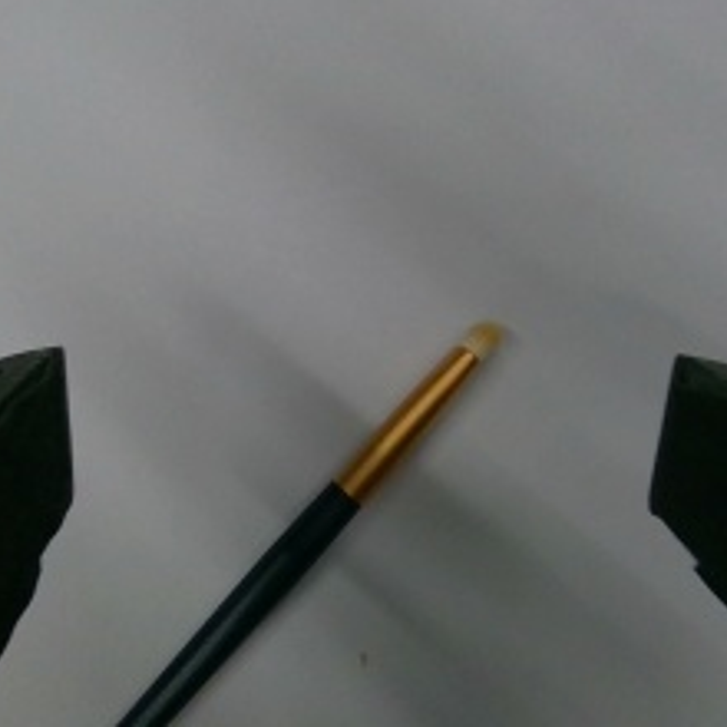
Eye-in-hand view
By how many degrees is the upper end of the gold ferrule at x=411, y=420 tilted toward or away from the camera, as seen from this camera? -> 2° away from the camera
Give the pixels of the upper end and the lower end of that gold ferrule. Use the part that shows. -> x=474, y=346 and x=349, y=493
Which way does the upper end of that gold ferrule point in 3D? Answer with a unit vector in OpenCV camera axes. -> (0.65, -0.76, 0.06)
